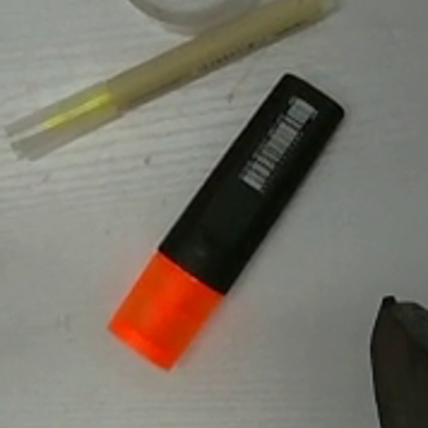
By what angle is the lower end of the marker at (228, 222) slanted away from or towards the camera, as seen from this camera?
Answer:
3° away from the camera
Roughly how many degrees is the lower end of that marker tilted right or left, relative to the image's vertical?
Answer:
33° left
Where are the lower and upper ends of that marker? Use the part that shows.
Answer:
(141, 354) and (316, 88)
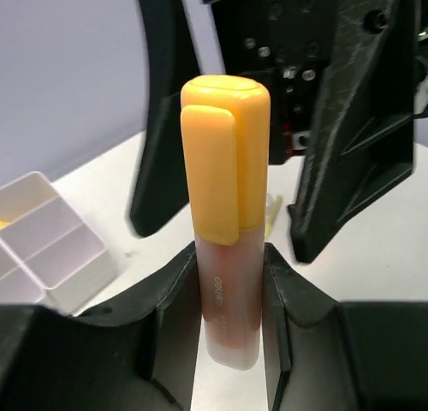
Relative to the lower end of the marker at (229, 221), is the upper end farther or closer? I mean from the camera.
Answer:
closer
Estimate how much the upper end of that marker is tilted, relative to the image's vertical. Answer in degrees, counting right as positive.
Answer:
-2
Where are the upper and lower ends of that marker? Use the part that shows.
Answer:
(225, 75) and (233, 370)
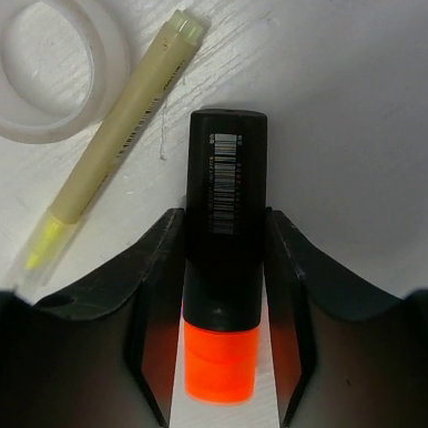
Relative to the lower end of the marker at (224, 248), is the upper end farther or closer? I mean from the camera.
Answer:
closer
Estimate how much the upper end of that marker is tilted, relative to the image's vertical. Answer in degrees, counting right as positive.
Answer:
2
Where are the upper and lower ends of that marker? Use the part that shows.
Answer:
(229, 110) and (218, 403)
